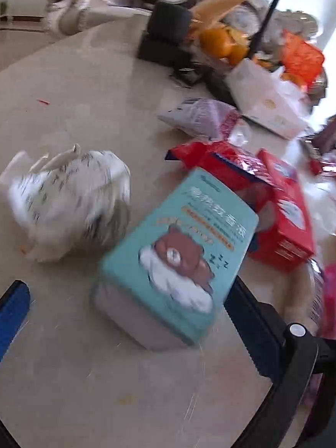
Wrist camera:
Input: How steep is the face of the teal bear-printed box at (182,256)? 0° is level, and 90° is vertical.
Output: 1°
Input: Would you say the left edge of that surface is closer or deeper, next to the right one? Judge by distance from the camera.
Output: closer
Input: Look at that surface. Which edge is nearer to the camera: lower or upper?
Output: lower
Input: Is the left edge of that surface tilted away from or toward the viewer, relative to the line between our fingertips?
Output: toward
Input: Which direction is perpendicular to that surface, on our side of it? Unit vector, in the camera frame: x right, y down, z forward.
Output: (0.36, -0.53, -0.77)
